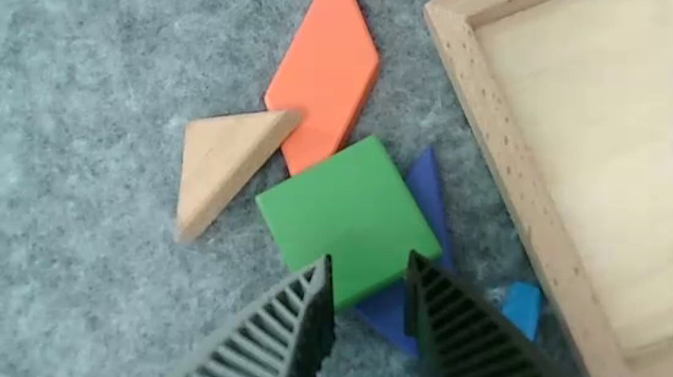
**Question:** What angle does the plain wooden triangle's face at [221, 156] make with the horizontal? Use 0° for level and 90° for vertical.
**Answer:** 15°.

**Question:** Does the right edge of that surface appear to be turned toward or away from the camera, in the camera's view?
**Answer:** Toward the camera.

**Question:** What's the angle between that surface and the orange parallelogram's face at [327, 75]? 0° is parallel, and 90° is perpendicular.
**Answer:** 13°.

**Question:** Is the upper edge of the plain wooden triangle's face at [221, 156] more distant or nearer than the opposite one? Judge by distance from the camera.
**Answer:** More distant.

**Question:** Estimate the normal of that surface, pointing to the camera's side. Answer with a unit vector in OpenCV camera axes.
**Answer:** x=-0.40, y=-0.29, z=-0.87

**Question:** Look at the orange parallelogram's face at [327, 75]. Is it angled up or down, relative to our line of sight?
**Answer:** Up.

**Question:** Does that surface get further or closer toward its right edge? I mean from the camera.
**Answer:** Closer.

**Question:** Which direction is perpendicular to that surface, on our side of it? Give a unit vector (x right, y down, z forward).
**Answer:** x=-0.20, y=-0.25, z=-0.95

